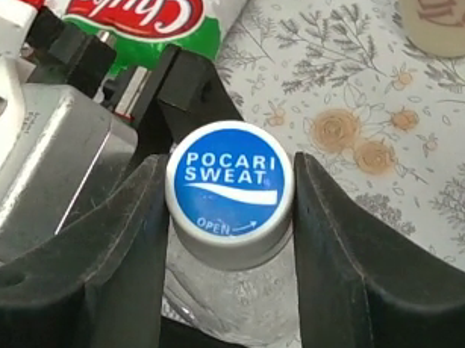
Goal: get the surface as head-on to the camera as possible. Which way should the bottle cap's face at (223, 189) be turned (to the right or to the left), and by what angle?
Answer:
turn it 5° to the right
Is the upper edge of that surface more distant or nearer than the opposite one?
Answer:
more distant
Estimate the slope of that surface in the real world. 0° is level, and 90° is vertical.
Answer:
18°
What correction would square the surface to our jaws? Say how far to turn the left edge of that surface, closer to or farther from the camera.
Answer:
turn it 3° closer to the camera
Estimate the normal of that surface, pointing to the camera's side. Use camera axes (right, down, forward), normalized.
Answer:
(-0.06, -0.31, -0.95)
